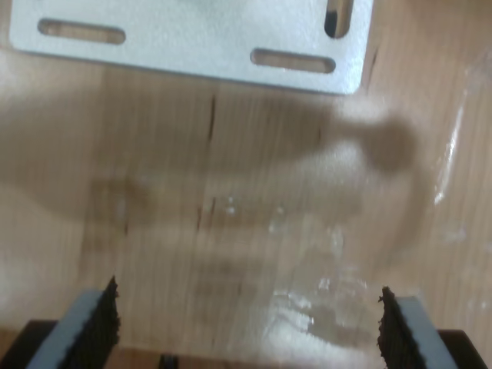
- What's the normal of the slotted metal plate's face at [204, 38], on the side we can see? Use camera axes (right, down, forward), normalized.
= (0.05, 0.19, -0.98)
